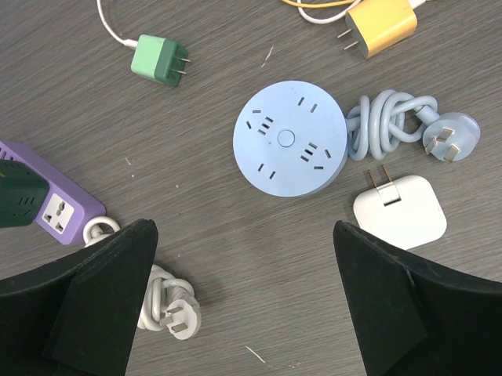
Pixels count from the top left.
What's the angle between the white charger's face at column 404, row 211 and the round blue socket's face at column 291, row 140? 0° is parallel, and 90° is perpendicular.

5°

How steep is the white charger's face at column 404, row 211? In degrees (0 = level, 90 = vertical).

2°

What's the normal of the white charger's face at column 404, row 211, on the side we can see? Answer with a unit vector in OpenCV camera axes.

[-0.27, -0.05, -0.96]

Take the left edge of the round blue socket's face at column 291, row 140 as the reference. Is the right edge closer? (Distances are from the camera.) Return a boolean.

True

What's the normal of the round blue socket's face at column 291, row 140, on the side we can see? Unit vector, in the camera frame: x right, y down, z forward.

[-0.35, -0.01, -0.94]

